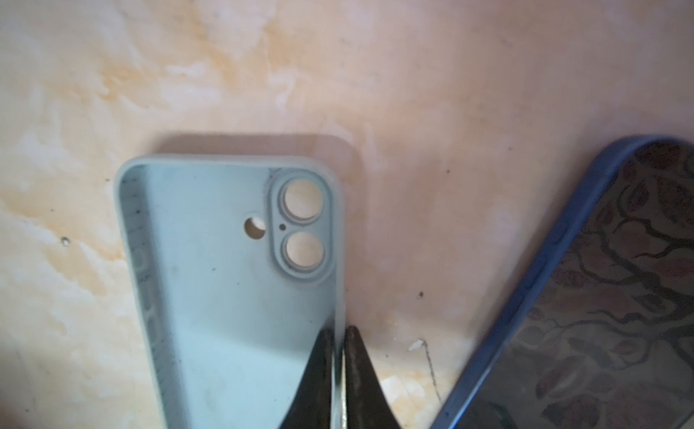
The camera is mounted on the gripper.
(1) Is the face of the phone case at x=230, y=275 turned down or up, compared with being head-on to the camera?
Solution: Down.
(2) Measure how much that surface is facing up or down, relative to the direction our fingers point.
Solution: Up by 12 degrees.
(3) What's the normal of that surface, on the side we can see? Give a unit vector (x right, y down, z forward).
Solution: x=-0.03, y=0.28, z=-0.96
